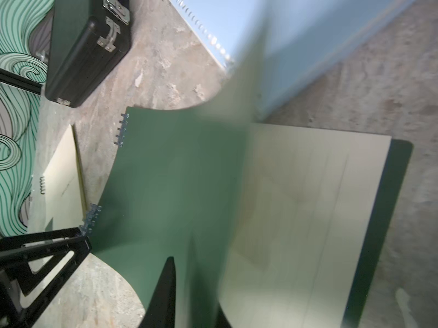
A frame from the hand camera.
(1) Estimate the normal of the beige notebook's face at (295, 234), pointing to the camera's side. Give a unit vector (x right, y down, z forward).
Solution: (-0.45, -0.14, -0.88)
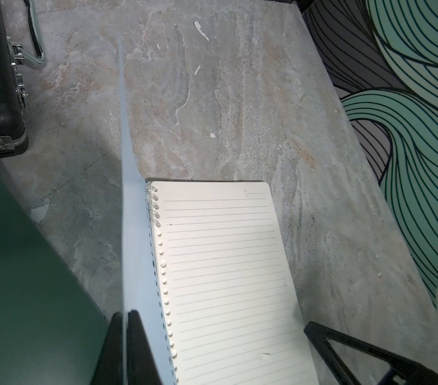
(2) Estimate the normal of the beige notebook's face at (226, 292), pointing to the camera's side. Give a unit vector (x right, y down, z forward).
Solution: (0.60, -0.27, -0.75)
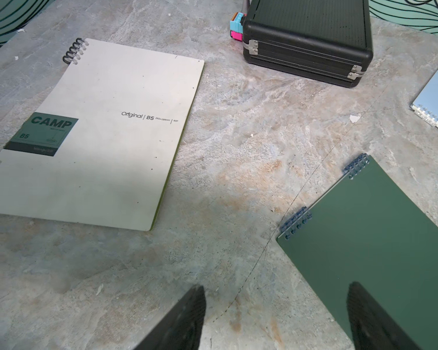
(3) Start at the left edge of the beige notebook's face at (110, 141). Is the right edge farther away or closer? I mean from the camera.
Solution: Closer
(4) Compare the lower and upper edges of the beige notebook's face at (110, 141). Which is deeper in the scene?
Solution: Upper
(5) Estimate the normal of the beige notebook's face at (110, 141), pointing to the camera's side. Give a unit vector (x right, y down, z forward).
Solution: (-0.13, -0.42, -0.90)
